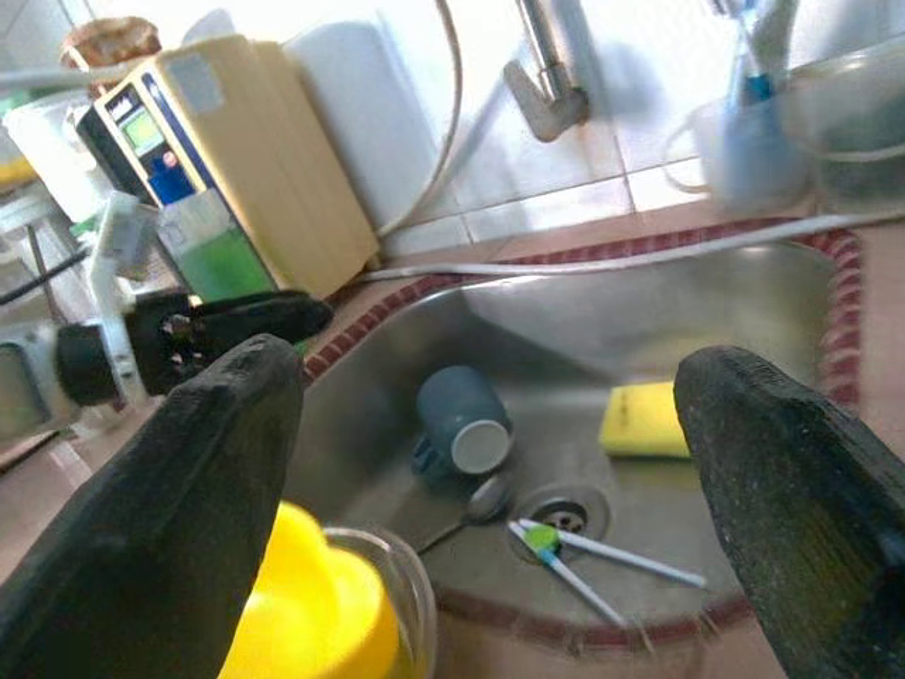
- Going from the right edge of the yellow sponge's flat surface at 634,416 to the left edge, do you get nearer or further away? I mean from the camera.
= Further away.
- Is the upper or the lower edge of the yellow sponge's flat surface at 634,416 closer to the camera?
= Lower.
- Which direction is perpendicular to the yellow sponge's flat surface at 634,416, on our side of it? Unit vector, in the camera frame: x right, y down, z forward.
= (-0.54, -0.66, -0.52)
